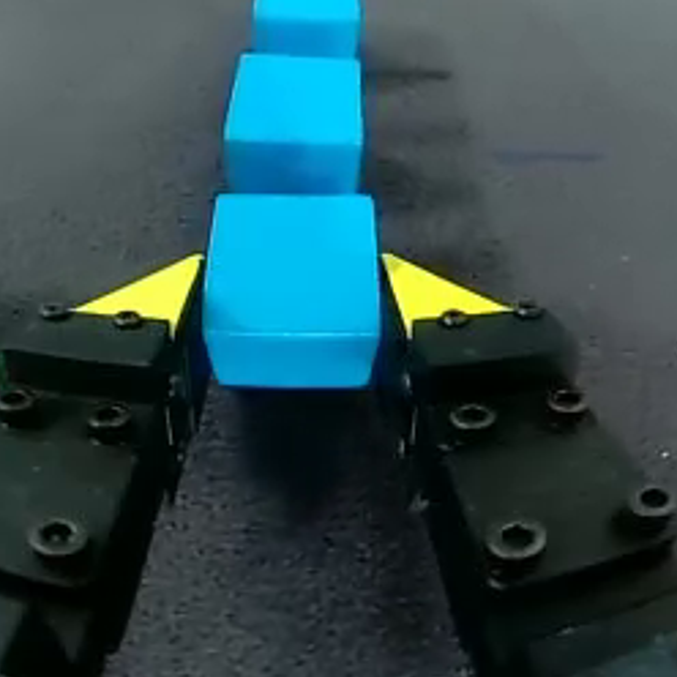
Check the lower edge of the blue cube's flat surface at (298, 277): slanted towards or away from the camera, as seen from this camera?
Towards the camera
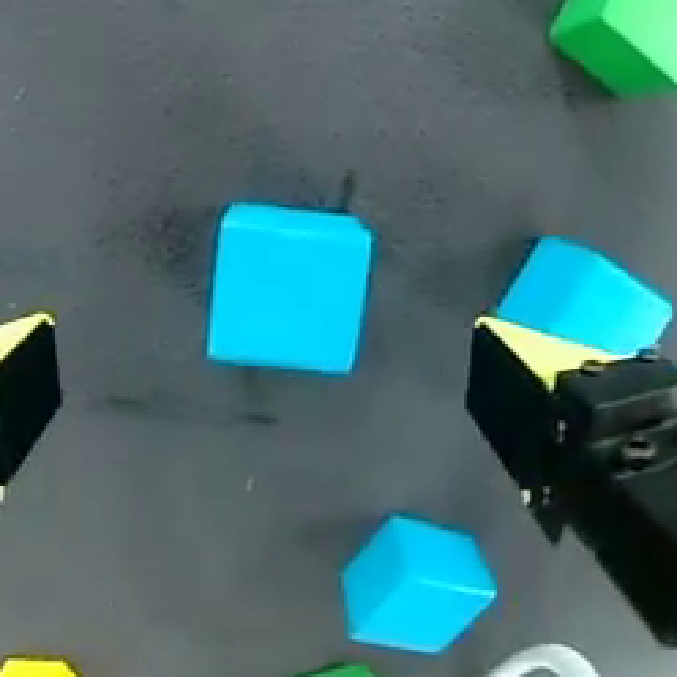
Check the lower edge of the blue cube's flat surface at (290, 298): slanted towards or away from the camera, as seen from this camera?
Away from the camera
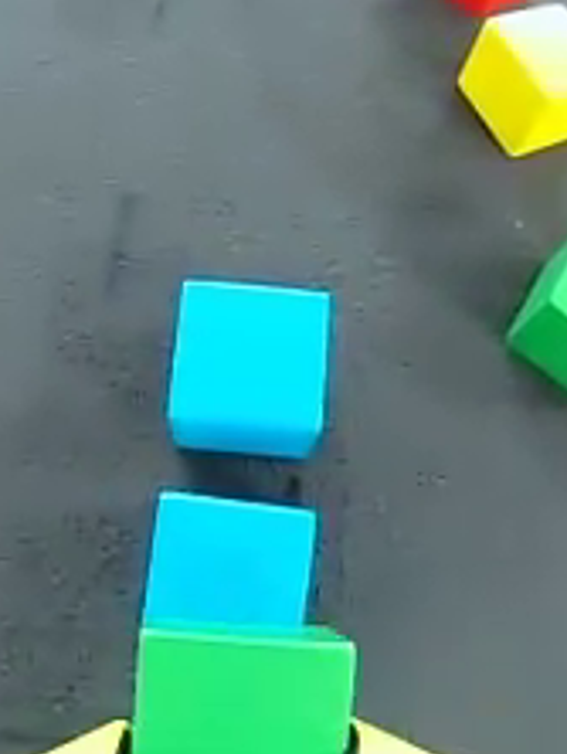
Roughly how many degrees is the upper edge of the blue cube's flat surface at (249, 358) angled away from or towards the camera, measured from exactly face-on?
Away from the camera by 16°
